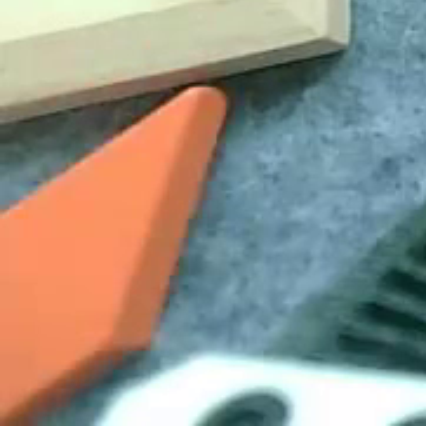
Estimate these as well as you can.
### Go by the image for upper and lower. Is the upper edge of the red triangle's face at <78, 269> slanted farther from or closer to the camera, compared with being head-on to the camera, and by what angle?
Farther by 2 deg.

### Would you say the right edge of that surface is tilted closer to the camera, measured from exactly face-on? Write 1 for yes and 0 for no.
1

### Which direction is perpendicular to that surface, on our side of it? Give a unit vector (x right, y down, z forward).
(-0.46, -0.06, -0.88)

